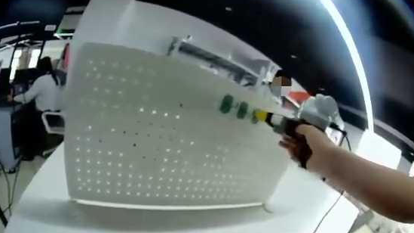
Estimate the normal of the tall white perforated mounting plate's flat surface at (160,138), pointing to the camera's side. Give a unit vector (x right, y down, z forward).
x=0.40, y=0.23, z=-0.89
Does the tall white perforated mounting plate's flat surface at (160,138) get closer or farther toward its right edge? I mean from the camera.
farther
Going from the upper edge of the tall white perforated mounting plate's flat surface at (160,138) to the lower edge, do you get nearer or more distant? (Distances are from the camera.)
more distant
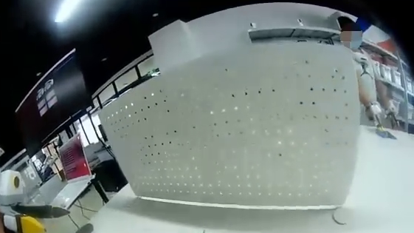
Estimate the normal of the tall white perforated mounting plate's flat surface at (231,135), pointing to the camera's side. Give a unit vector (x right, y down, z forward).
x=-0.33, y=0.23, z=-0.91
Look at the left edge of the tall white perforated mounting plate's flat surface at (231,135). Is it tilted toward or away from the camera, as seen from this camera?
away
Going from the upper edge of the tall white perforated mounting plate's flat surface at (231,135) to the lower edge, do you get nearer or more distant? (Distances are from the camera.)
more distant
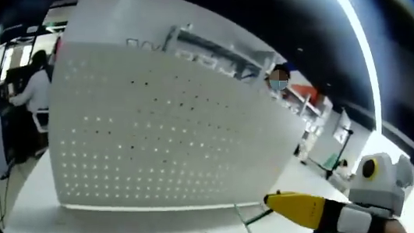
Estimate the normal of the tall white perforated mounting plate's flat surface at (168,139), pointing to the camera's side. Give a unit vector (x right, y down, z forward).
x=0.40, y=0.29, z=-0.87
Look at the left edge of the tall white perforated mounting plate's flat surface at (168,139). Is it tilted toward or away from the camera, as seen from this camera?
toward
